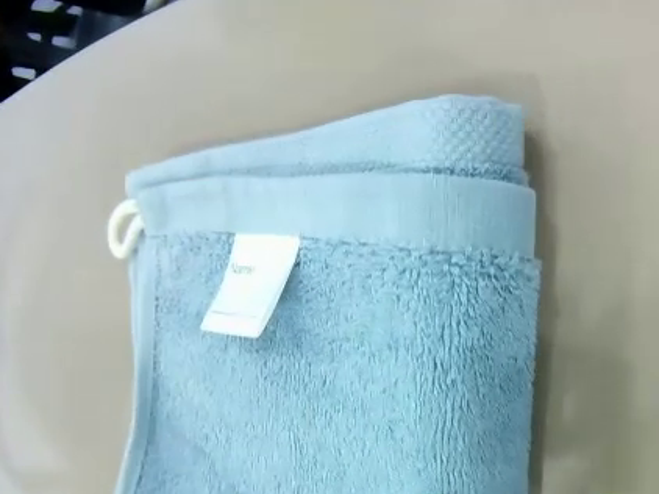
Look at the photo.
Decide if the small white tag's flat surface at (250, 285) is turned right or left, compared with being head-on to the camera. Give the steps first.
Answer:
Normal (right, down, forward): x=-0.61, y=-0.47, z=-0.64
Result: left
